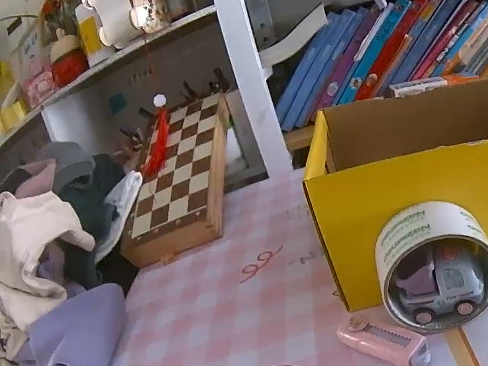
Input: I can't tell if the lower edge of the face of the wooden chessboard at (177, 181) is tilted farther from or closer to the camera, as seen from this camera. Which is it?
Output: Closer.
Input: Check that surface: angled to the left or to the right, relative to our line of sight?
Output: Left.
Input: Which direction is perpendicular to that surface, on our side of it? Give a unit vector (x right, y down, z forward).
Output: [-0.40, -0.63, -0.67]
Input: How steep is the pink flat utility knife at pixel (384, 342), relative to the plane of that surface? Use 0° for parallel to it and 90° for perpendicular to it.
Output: 15°.
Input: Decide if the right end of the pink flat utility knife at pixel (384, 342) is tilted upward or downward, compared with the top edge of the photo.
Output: Down.
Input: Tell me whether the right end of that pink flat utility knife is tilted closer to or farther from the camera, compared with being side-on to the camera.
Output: Closer.
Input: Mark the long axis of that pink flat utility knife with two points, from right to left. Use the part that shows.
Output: (430, 359) and (339, 324)
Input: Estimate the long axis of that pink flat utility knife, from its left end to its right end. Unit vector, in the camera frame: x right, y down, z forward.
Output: [0.58, 0.08, -0.81]
